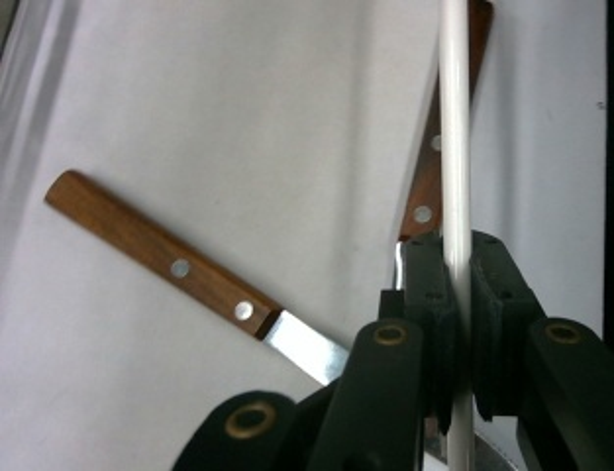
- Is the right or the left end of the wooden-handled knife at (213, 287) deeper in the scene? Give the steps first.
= Ends: right (342, 369); left (53, 185)
Axis, left to right (right, down, forward): x=0.81, y=0.51, z=-0.30
Result: The left end.
